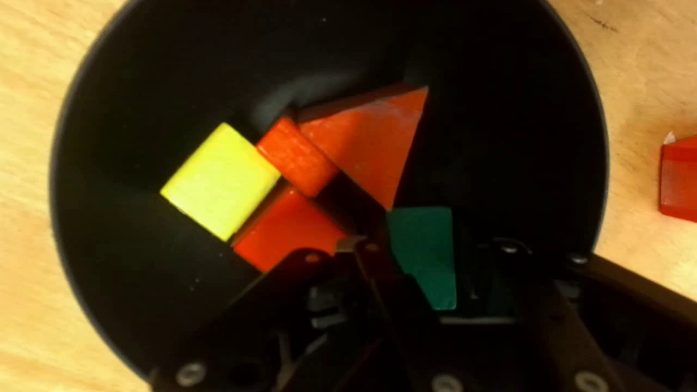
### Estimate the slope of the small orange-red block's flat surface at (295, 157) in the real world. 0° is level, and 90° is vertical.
2 degrees.

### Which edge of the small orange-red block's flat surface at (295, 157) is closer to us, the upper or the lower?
Upper.

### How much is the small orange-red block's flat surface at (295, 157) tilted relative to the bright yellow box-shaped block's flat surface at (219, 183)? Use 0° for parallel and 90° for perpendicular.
6 degrees.

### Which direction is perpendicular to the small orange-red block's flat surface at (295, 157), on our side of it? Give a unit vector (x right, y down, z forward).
(0.10, 0.32, -0.94)

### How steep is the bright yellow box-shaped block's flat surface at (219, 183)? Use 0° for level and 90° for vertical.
5 degrees.

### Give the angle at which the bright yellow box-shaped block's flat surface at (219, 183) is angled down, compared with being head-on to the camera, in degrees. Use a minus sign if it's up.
12

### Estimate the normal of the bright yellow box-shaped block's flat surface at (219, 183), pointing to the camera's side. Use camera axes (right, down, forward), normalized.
(0.17, 0.24, -0.96)

